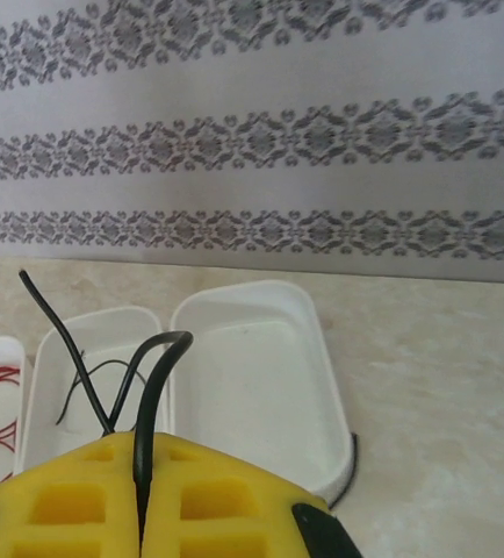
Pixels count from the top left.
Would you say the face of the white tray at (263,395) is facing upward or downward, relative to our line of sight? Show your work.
Normal (right, down, forward): (-0.12, -0.66, -0.74)
Result: upward
